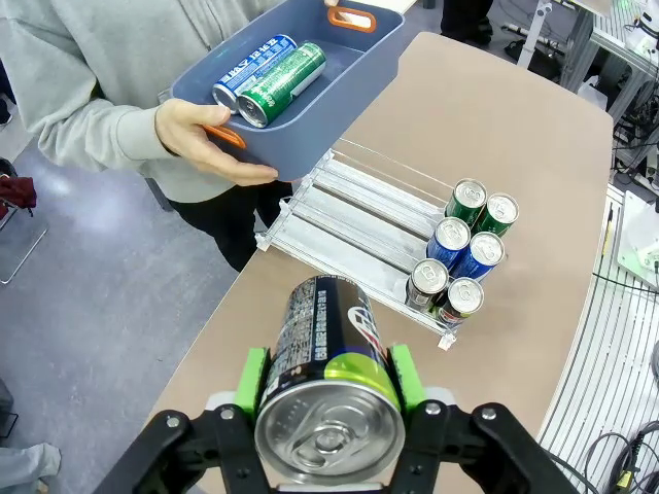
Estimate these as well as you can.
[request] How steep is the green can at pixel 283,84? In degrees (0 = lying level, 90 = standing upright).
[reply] 1°
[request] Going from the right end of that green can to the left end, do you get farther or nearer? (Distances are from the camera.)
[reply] nearer
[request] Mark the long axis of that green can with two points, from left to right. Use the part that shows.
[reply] 245,119 and 322,50
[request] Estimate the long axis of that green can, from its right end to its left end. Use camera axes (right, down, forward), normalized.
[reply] x=-0.60, y=0.76, z=-0.25
